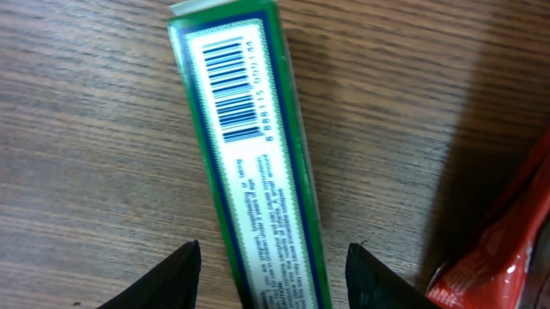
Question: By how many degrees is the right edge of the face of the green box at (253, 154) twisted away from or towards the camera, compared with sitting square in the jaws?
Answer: 1 degree away from the camera

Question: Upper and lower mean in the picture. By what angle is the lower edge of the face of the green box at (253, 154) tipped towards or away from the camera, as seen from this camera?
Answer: 12 degrees away from the camera

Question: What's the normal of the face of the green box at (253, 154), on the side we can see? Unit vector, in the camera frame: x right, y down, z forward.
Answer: x=0.02, y=0.21, z=-0.98

